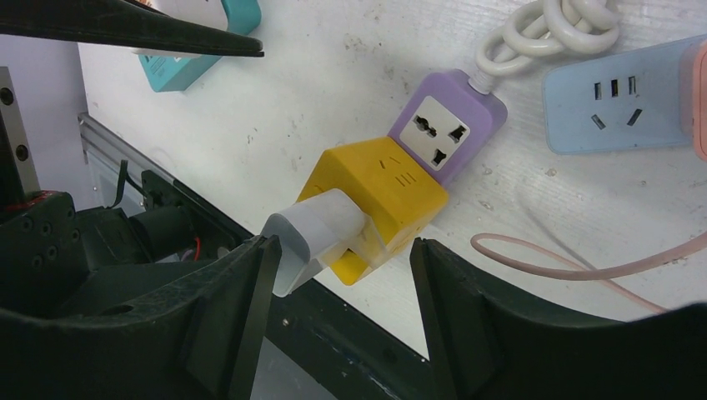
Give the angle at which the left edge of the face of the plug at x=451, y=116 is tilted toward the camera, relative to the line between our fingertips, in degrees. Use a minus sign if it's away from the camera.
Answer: -35
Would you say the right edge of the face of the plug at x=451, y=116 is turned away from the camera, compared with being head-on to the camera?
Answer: No
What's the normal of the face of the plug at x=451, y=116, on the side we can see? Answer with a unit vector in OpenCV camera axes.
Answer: x=-0.56, y=0.31, z=-0.77
